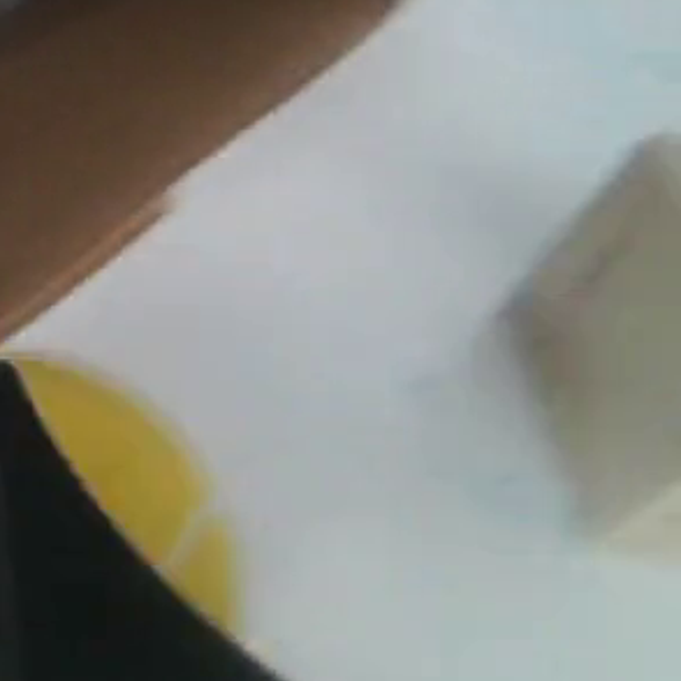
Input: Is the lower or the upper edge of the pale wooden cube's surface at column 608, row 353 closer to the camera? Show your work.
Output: Normal (right, down, forward): x=-0.90, y=-0.14, z=-0.41
Result: lower
